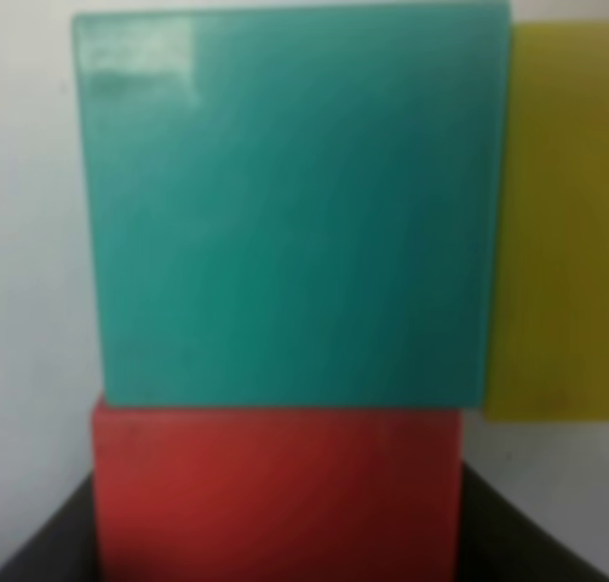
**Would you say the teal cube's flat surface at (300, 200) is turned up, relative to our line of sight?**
Nope.

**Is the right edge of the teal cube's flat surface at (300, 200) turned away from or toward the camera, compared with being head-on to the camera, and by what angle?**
5 degrees away from the camera.

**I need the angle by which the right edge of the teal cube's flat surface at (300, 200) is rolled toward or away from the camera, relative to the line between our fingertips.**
1 degree toward the camera.

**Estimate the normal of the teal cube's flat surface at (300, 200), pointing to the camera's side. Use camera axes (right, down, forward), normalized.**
x=0.09, y=0.31, z=-0.95

